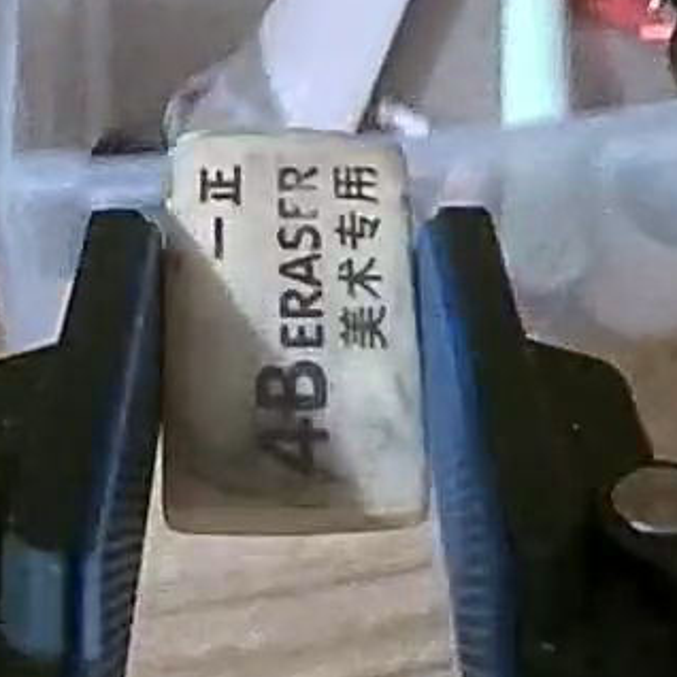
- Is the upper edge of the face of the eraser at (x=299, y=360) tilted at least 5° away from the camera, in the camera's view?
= yes
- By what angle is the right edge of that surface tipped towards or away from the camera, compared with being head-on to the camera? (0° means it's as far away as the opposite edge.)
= away by 2°
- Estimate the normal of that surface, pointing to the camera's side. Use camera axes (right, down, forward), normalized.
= [0.07, -0.31, -0.95]
